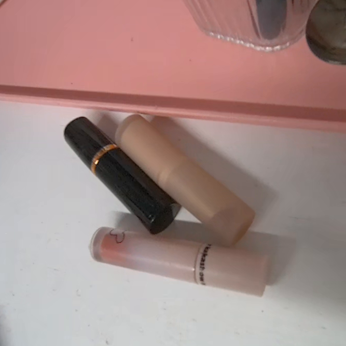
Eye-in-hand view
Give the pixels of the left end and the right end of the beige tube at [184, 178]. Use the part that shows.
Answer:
[122, 122] and [245, 232]
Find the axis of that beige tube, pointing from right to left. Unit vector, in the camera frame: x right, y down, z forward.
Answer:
(-0.69, -0.57, 0.45)
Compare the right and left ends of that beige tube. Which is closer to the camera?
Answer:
Right
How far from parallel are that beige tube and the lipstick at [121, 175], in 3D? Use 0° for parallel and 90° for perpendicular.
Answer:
2 degrees
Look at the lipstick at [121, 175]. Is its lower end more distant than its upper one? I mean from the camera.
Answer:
No
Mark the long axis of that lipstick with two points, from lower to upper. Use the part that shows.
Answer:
[169, 225] and [70, 121]
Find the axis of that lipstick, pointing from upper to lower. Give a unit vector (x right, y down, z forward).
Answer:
(0.66, 0.60, -0.45)
